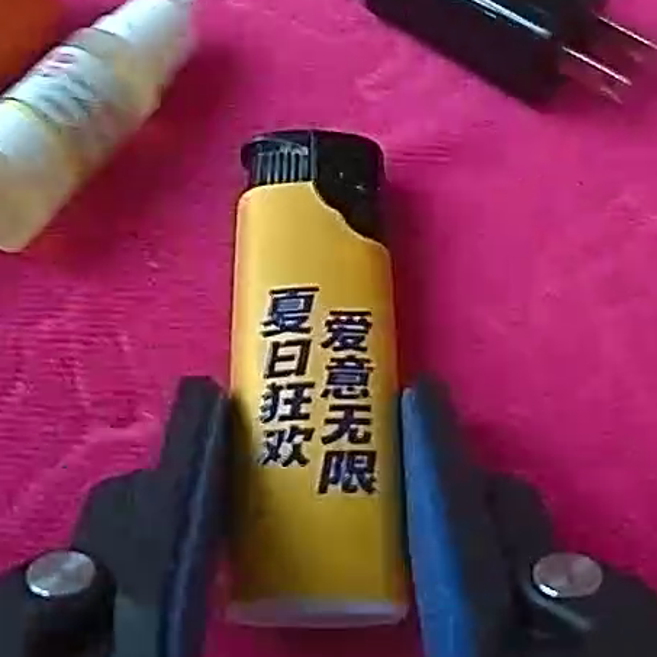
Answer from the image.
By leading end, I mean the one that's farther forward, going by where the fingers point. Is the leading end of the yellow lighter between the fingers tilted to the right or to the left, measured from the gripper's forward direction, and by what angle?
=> 2° to the left
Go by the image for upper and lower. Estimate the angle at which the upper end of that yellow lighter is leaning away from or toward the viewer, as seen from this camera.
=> 30° away from the viewer
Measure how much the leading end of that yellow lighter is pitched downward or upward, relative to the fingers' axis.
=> 34° upward
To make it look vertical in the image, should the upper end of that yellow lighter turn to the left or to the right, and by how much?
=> turn it 2° to the right
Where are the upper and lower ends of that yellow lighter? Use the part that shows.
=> [304, 131] and [323, 626]
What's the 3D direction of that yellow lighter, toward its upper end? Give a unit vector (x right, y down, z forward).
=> [-0.04, -0.86, 0.51]
